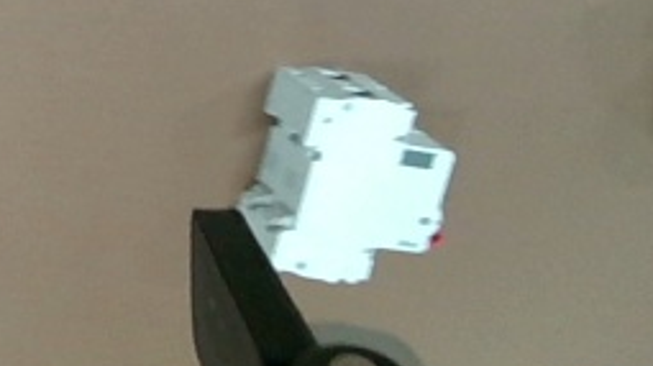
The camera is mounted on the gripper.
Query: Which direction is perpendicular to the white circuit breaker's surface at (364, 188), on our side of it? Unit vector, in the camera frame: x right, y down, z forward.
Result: [0.46, 0.42, -0.78]
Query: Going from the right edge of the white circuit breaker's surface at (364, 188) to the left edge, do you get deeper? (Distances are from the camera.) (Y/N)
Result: N
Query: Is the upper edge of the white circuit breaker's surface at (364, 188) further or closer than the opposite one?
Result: Closer
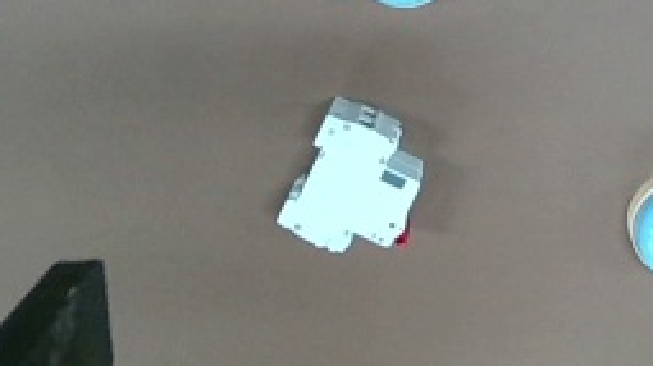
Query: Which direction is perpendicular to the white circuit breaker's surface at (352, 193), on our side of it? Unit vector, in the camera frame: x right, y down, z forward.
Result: [-0.15, 0.37, -0.92]
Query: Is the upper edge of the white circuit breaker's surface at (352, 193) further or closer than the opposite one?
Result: Closer
